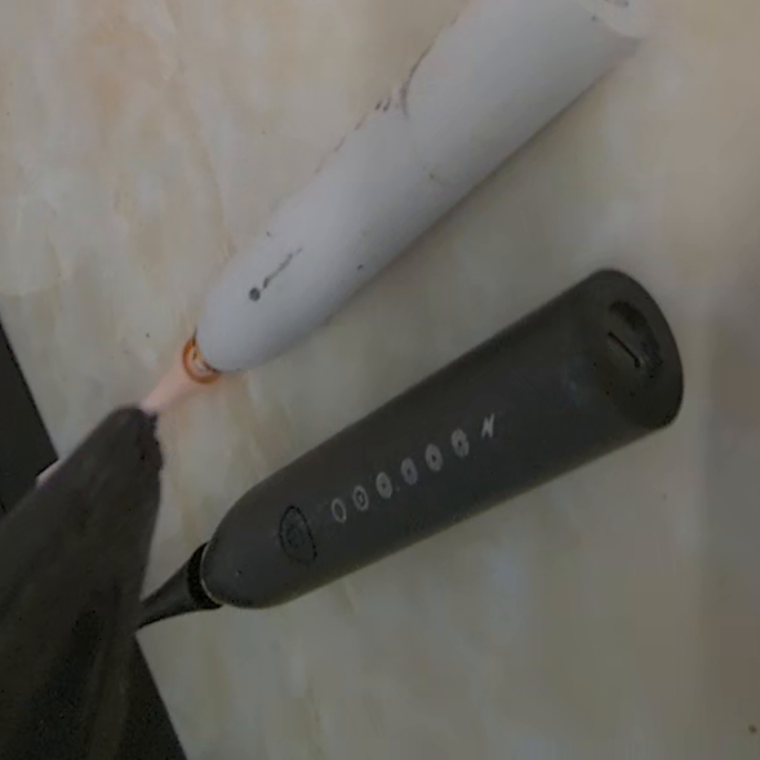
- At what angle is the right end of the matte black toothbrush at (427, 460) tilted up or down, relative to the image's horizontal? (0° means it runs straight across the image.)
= up by 30°
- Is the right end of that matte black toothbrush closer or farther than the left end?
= closer
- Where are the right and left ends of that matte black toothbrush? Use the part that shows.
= (668, 323) and (142, 623)
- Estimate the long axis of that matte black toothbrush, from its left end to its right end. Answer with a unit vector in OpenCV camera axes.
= [0.59, -0.33, -0.74]
